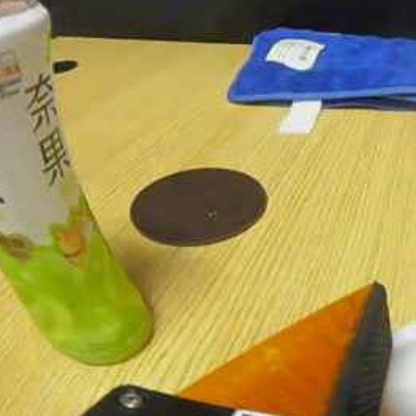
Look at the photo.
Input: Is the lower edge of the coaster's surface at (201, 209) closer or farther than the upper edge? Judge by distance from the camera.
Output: Closer.
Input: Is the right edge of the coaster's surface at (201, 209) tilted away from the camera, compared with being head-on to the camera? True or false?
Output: False.
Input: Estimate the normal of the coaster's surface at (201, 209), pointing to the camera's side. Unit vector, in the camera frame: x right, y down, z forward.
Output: [-0.18, -0.81, -0.56]
